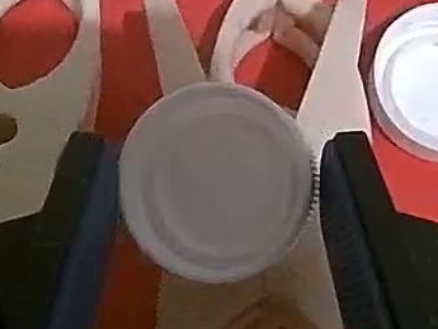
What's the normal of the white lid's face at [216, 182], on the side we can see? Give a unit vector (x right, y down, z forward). [-0.11, -0.15, -0.98]
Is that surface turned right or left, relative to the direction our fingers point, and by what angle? 9 degrees left
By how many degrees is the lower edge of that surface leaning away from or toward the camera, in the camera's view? 7 degrees toward the camera
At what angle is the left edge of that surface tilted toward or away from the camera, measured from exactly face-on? 7 degrees away from the camera
